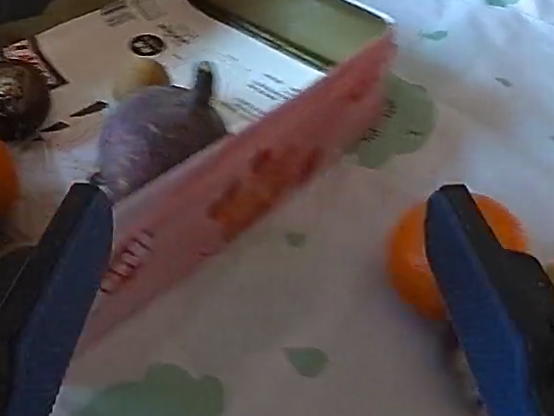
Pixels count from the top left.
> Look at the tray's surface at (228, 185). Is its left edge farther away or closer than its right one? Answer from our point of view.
closer
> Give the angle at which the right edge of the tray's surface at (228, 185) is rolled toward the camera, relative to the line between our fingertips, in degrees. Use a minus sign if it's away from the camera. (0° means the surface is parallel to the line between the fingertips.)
-48
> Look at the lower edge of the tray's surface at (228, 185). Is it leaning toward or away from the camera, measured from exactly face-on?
away from the camera
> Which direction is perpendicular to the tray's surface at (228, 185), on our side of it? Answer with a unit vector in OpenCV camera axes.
x=0.75, y=0.49, z=-0.44
